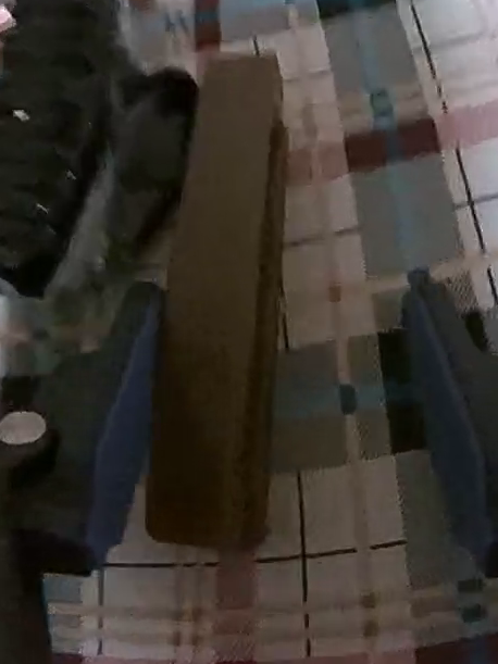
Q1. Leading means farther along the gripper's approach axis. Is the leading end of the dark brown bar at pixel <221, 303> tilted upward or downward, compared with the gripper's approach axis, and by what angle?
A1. 42° upward

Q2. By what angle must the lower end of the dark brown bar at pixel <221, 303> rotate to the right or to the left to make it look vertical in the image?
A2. turn it 6° to the right

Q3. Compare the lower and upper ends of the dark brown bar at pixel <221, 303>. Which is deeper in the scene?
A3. the upper end

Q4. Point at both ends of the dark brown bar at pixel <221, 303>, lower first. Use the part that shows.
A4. <200, 549> and <247, 54>

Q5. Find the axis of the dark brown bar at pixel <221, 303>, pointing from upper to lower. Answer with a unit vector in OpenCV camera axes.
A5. x=-0.08, y=0.96, z=-0.27

